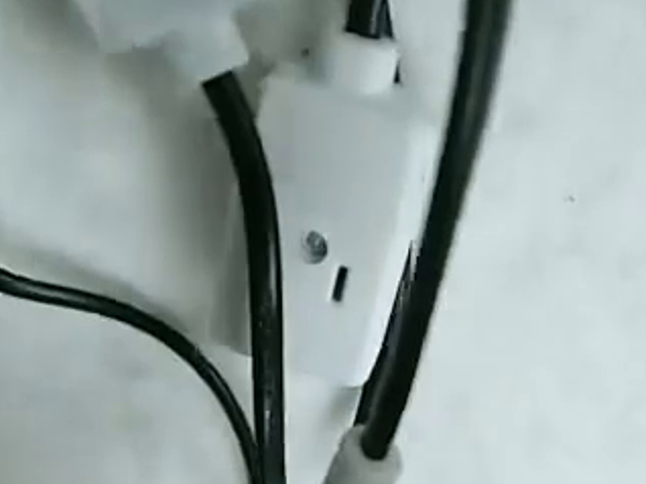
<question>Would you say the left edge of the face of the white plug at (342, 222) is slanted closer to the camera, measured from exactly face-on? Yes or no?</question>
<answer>No.</answer>
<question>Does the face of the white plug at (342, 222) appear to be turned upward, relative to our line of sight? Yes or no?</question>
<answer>No.</answer>
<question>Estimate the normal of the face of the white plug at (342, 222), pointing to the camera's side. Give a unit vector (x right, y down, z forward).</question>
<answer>x=-0.17, y=0.35, z=-0.92</answer>
